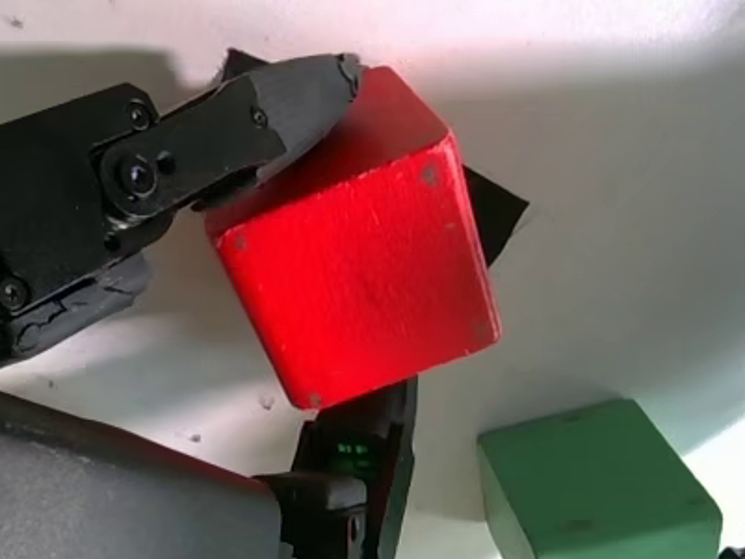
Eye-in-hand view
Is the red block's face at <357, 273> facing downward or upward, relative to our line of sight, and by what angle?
30° downward.
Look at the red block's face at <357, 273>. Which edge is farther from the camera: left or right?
The right edge.
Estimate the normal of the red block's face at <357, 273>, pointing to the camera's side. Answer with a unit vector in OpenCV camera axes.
x=0.23, y=0.50, z=-0.84
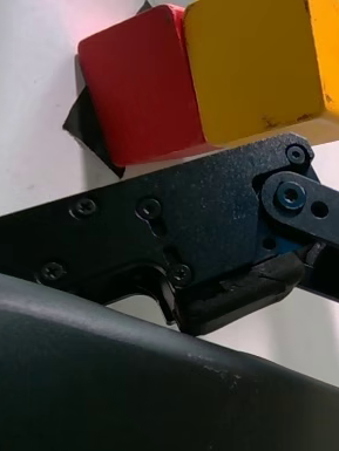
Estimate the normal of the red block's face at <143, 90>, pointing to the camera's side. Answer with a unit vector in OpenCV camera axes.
x=-0.61, y=0.24, z=-0.75
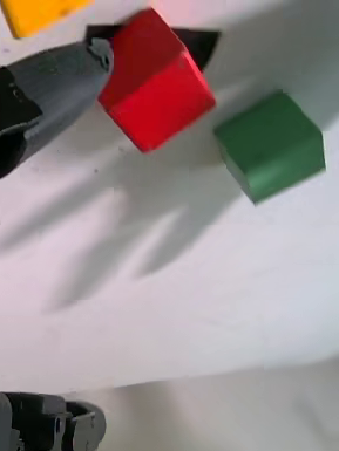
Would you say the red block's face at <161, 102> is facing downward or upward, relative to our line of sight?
Downward.
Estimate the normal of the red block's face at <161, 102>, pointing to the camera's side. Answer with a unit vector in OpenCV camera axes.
x=0.39, y=0.74, z=-0.55
